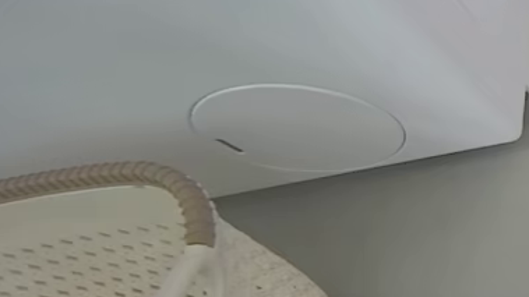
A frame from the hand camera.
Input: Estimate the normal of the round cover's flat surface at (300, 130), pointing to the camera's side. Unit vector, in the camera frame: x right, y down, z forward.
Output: x=-0.18, y=0.88, z=-0.43
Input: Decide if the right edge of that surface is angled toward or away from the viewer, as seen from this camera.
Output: toward
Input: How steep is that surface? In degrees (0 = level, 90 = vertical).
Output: 90 degrees
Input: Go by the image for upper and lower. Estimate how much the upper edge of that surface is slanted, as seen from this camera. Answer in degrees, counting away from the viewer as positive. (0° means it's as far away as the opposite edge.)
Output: -62
